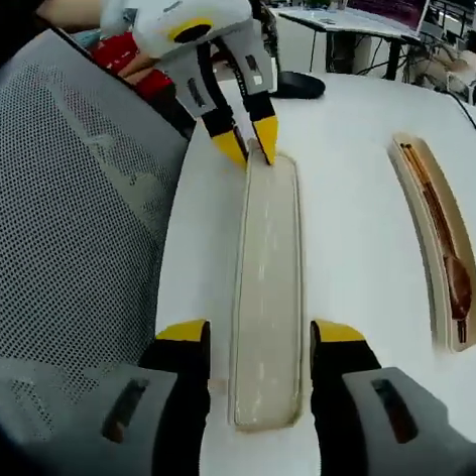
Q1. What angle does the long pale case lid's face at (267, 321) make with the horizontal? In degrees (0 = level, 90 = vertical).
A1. 10°

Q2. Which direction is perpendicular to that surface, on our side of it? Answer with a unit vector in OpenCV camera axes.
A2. x=-0.06, y=-0.34, z=-0.94

